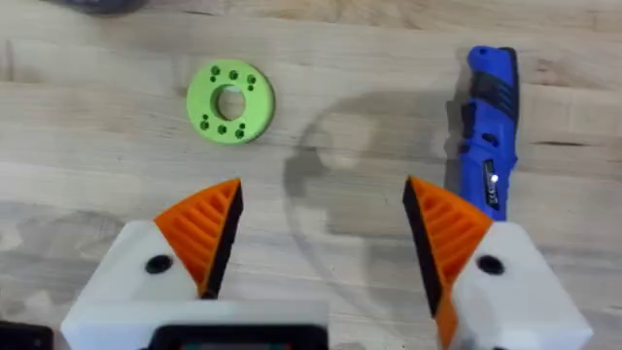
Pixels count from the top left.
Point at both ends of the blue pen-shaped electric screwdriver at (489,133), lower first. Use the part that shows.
(482,218) and (497,44)

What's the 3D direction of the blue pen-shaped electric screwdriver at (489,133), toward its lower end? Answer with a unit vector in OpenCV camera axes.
(-0.06, 1.00, 0.06)

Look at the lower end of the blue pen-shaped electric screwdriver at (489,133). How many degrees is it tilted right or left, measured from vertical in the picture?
5 deg left

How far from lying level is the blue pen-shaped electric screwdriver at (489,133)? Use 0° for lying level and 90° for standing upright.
4 deg

